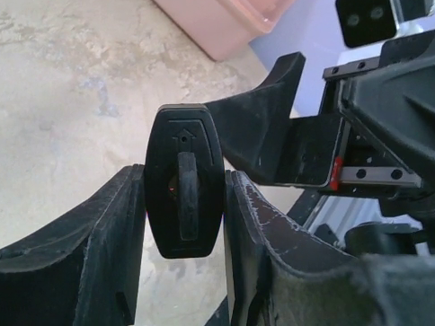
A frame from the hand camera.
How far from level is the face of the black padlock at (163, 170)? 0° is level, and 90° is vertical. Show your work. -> Normal (right, down, forward): (0.07, 0.14, -0.99)
Up: (0.63, -0.38, -0.68)
Result: 49 degrees
